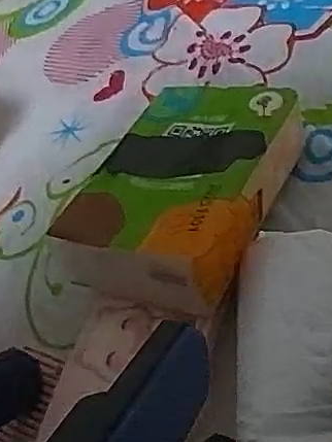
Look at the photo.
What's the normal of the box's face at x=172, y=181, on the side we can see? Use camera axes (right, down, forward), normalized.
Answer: (-0.36, -0.68, -0.63)
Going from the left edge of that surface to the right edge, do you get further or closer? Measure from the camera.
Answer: closer
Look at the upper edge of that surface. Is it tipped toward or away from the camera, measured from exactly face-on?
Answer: away
